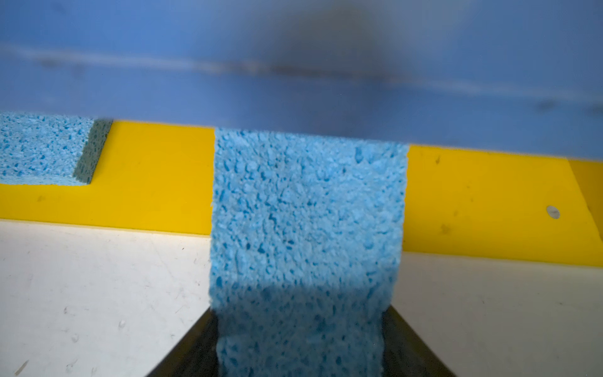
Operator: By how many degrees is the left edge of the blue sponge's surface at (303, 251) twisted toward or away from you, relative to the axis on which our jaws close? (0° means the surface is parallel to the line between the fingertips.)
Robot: 2 degrees toward me
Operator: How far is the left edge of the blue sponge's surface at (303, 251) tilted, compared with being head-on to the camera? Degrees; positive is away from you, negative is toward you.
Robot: -3
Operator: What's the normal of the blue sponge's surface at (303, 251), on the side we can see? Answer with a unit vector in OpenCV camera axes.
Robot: [0.05, -0.06, -1.00]
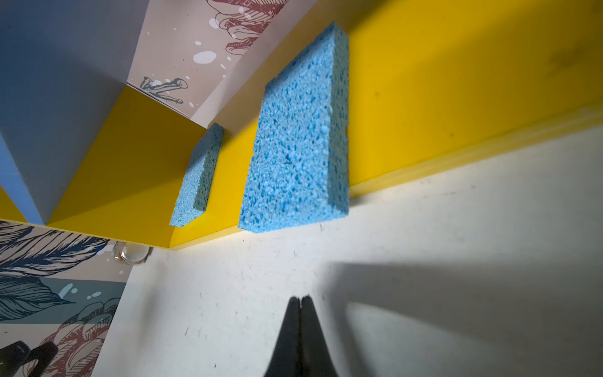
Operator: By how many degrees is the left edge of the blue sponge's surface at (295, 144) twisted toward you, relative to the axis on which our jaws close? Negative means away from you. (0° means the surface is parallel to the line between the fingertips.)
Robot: -45
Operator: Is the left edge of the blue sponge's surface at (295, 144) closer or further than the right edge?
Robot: further
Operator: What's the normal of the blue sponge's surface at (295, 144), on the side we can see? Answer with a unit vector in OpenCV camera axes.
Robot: [-0.71, -0.33, -0.62]
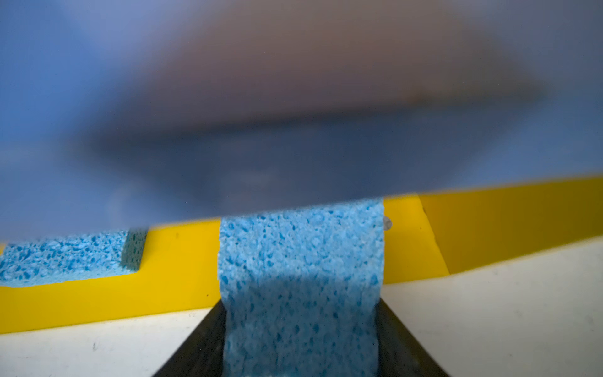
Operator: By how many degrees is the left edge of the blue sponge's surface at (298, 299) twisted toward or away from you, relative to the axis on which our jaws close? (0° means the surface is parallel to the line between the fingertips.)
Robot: 0 degrees
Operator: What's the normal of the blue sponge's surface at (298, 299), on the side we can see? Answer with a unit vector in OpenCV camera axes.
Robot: [0.02, -0.37, -0.93]
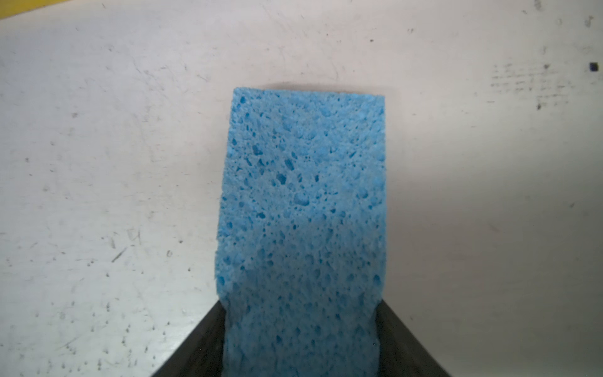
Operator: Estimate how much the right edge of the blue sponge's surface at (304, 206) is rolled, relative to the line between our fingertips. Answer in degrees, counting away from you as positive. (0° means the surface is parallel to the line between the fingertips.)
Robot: -1
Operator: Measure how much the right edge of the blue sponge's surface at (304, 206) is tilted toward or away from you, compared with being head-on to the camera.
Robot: 1 degree away from me
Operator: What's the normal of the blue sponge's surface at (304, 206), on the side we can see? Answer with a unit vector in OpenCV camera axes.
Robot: [0.00, -0.22, -0.98]
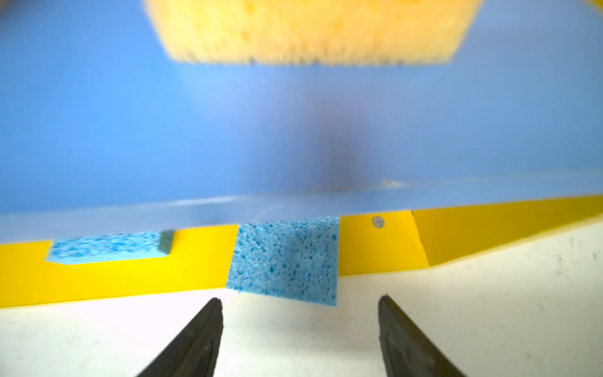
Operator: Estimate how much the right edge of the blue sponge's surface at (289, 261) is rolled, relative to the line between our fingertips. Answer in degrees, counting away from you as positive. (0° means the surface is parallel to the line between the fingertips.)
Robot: 0
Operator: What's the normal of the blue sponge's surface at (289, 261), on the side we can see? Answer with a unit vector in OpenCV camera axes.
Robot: [0.01, -0.47, -0.88]
